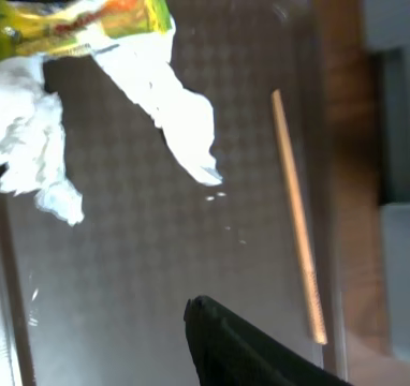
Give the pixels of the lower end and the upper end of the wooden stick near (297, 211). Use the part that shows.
(321, 343) and (275, 90)
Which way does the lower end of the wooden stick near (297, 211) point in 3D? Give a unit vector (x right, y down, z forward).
[0.19, 0.96, 0.19]
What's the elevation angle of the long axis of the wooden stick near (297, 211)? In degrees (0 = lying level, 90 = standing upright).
0°
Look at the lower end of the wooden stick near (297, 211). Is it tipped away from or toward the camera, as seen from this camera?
away from the camera
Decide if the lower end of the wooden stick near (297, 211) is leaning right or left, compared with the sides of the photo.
right
